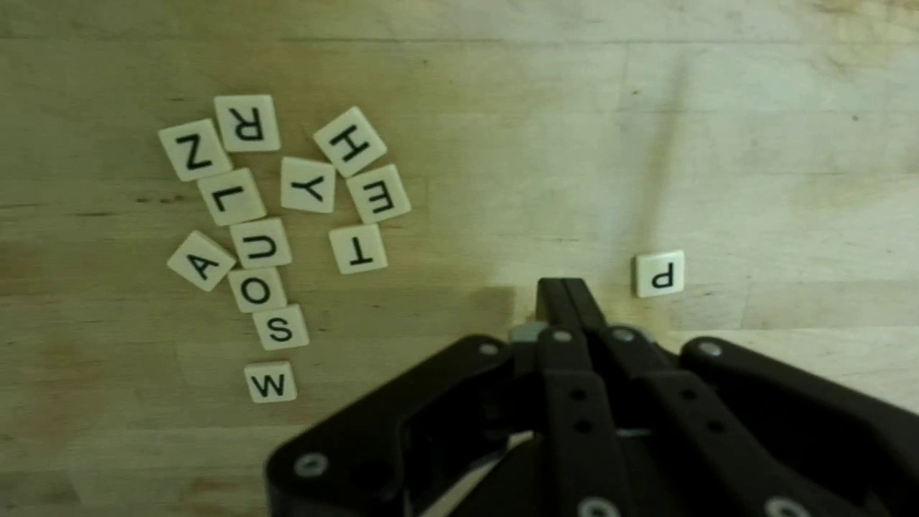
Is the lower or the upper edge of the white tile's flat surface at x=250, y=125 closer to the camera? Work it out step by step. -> Normal (right, down, forward): [0.04, 0.44, -0.90]
Result: Upper.
